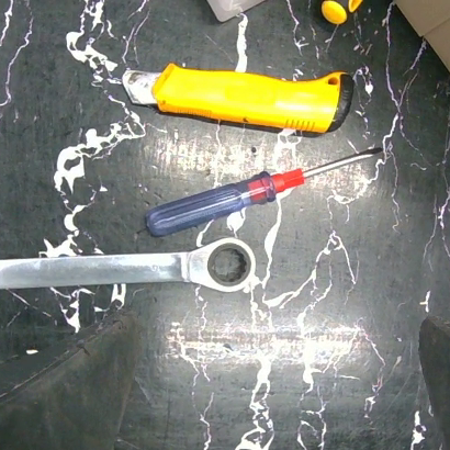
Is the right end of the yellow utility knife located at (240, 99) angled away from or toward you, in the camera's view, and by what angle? 6° away from me
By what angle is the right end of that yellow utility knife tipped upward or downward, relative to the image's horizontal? 7° downward
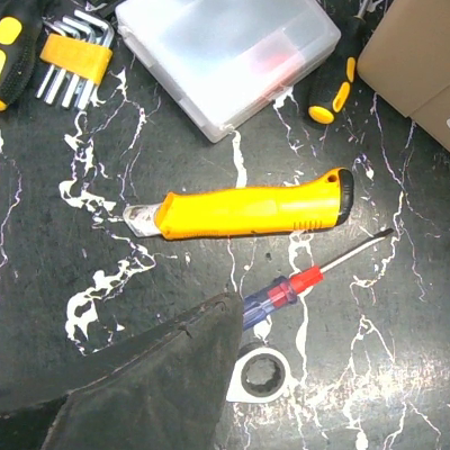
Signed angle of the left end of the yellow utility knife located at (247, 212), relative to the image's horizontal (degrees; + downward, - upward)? 6
